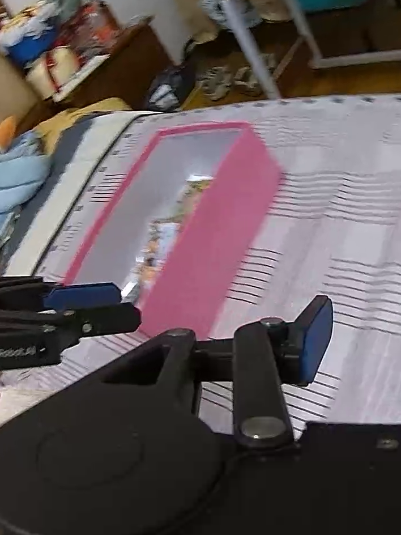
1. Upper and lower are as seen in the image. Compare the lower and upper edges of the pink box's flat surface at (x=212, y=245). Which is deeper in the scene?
the lower edge
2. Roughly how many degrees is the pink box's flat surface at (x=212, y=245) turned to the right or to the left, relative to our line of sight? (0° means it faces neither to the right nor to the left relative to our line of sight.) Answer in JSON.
{"direction": "right", "degrees": 44}
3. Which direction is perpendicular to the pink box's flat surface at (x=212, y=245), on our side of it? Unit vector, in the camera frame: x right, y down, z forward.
(0.68, 0.13, -0.73)
